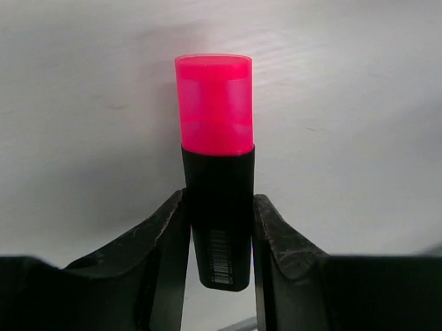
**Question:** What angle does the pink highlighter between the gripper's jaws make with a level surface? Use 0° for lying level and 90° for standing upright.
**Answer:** 3 degrees

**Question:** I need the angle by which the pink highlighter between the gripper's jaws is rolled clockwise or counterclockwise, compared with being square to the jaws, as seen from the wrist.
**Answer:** 2 degrees CCW

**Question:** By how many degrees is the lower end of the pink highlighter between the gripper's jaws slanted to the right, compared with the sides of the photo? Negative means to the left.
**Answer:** 4

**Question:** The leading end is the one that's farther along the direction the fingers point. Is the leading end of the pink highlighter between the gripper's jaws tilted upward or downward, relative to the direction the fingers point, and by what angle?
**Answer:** 69 degrees up

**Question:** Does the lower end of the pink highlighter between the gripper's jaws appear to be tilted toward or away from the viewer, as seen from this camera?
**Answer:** away

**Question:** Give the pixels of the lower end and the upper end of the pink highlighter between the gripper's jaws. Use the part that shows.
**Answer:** (227, 291) and (212, 54)

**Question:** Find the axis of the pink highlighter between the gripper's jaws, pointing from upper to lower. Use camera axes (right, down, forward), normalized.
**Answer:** x=0.05, y=0.86, z=0.50

